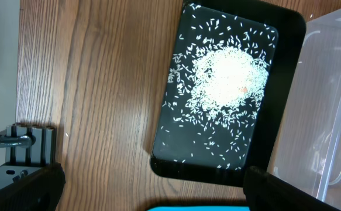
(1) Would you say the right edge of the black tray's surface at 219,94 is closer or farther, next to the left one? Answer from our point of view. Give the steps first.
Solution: Normal (right, down, forward): (0.21, 0.13, -0.97)
Result: farther
